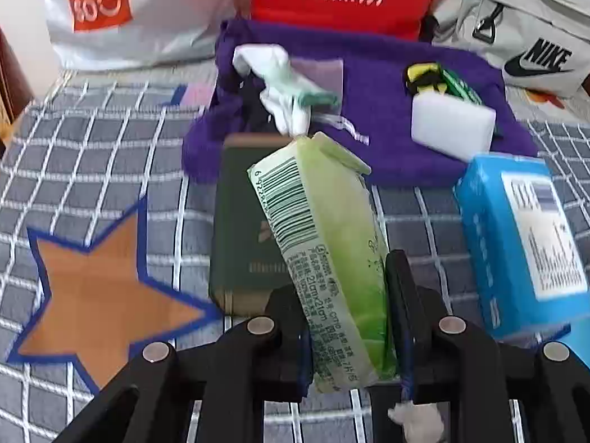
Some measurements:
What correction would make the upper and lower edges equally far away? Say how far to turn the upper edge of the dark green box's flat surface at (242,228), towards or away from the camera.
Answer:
turn it 28° towards the camera
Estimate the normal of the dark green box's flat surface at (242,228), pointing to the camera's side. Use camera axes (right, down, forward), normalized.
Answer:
[0.00, -0.49, -0.87]
